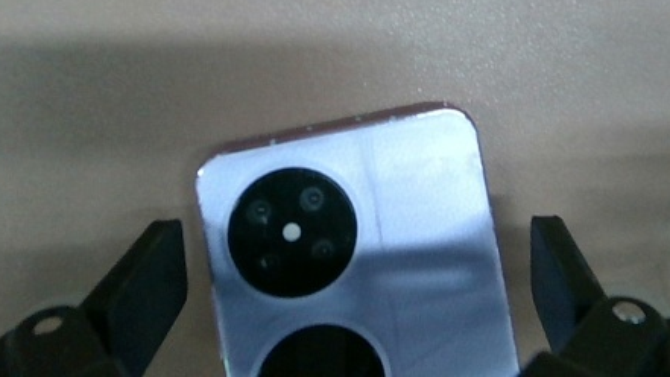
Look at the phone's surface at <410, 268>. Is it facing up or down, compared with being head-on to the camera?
Down.

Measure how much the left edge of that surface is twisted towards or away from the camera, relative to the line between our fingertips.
8° towards.

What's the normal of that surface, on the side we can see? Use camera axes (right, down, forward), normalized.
(0.05, 0.15, -0.99)

